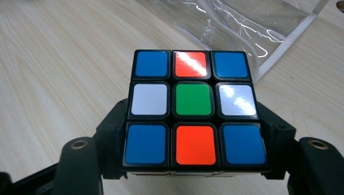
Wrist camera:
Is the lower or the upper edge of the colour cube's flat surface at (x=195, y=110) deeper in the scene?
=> the upper edge
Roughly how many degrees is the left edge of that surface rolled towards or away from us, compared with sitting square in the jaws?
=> away from us by 1 degree
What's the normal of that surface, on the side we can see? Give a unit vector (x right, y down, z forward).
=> (0.00, -0.48, -0.88)
